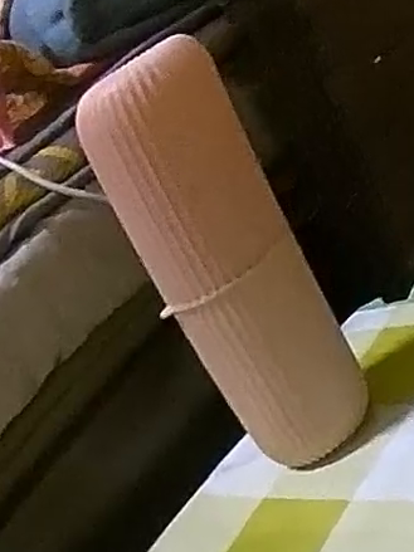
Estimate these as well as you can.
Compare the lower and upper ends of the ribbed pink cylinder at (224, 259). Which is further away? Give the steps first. Ends: lower (335, 453); upper (129, 60)
Axis, upper to lower (right, down, forward): (0.51, 0.82, 0.27)
Result: The lower end
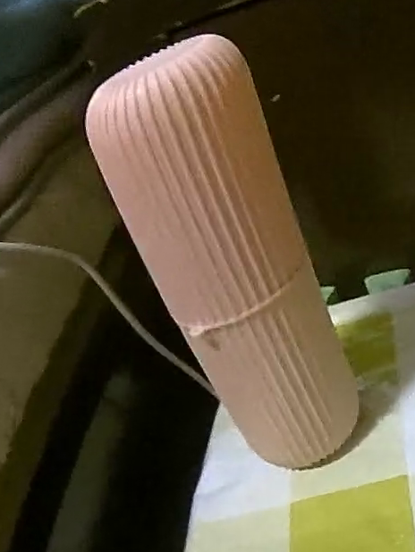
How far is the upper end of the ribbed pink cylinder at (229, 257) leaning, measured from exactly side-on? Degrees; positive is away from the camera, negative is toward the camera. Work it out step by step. Ends: upper (154, 53); lower (323, 459)
Axis, lower to upper (right, down, forward): (-0.41, -0.80, -0.44)
Result: -29
